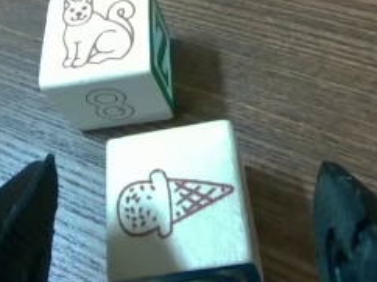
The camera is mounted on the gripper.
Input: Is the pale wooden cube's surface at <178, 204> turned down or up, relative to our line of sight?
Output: Up.
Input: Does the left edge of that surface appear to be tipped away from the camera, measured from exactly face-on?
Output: Yes.
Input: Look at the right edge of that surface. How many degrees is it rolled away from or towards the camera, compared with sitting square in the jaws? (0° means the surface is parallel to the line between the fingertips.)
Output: 10° towards.
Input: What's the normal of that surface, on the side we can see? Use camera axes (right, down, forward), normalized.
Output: x=-0.17, y=-0.35, z=-0.92
